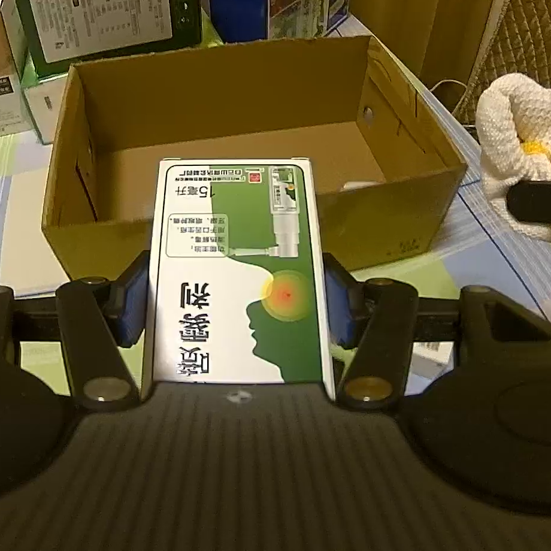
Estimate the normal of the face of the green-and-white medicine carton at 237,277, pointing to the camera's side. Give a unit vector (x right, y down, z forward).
x=0.09, y=-0.38, z=-0.92
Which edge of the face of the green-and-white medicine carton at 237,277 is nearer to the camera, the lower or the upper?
Lower
